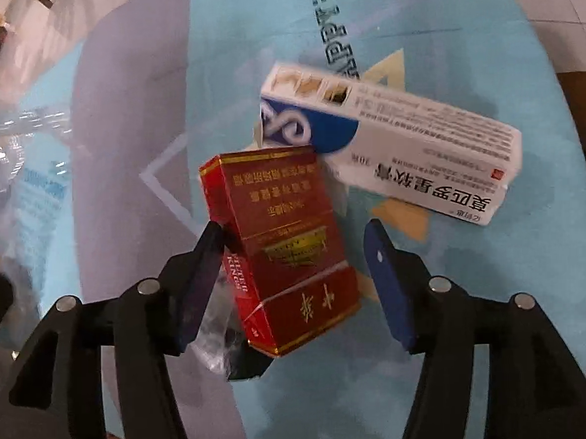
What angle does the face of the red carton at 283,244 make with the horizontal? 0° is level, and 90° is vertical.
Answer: 54°
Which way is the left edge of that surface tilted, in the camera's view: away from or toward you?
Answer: Toward
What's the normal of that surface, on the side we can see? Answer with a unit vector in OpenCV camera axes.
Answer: [0.55, -0.13, -0.83]
